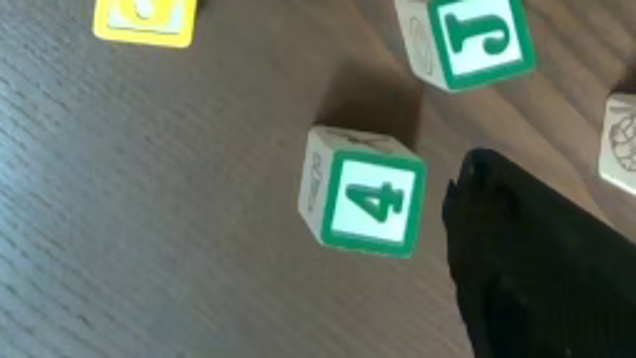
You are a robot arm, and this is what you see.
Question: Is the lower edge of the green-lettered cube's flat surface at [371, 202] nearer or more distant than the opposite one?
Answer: More distant.

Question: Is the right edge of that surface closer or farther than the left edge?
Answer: Farther.

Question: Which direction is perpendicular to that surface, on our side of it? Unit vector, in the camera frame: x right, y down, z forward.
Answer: x=0.21, y=0.26, z=-0.94

